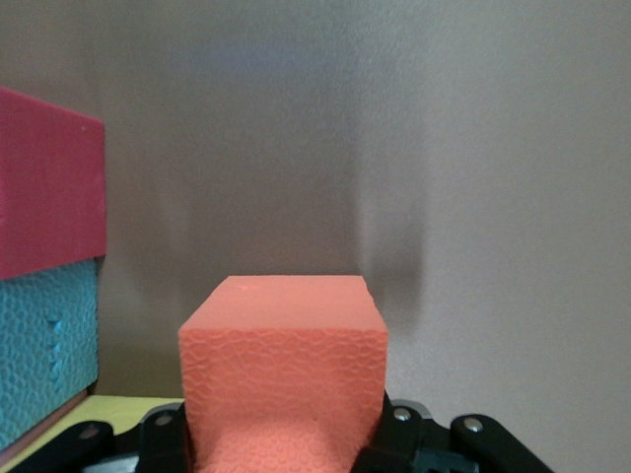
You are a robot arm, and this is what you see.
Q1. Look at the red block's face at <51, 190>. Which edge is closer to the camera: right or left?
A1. left

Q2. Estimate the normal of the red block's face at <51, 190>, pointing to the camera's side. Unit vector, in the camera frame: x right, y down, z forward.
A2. (1.00, 0.03, -0.02)

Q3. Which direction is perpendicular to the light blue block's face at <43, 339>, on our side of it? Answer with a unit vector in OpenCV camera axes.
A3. (1.00, 0.04, -0.02)

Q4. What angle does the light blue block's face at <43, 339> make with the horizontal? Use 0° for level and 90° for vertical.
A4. 89 deg

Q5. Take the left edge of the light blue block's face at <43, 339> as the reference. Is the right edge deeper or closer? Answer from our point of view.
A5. deeper

